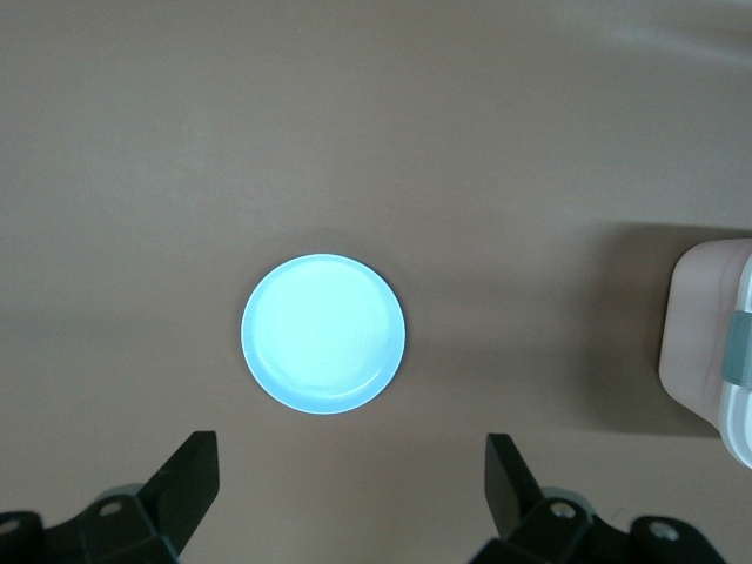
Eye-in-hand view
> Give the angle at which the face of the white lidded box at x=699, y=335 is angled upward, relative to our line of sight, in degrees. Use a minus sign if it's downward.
7
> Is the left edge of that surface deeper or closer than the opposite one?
deeper
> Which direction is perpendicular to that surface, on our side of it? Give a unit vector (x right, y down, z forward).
(-0.99, -0.08, 0.12)
